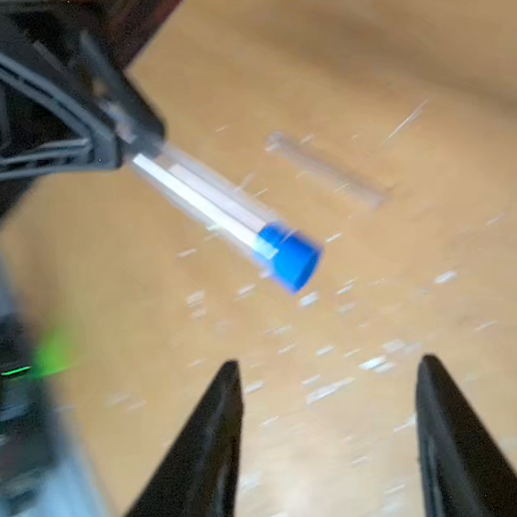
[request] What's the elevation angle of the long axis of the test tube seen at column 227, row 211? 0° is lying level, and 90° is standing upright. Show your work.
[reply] Ends: right column 311, row 275; left column 141, row 145
Axis, left to right (right, down, forward): [0.75, 0.54, -0.38]
Up: [-0.52, -0.29, -0.81]
Result: 14 degrees
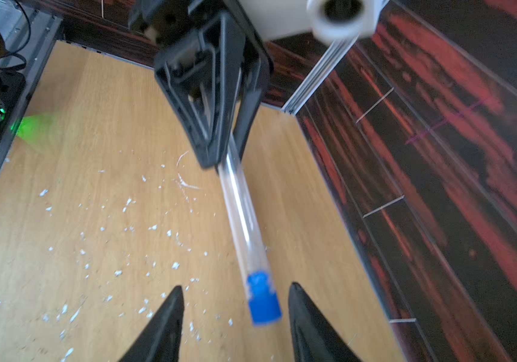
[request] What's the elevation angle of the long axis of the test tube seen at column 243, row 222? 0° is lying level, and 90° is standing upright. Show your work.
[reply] Ends: upper column 222, row 137; lower column 268, row 323
Axis, lower to upper (right, down, forward): [-0.28, -0.89, 0.35]
Up: [0.53, -0.53, -0.66]
Result: 5 degrees
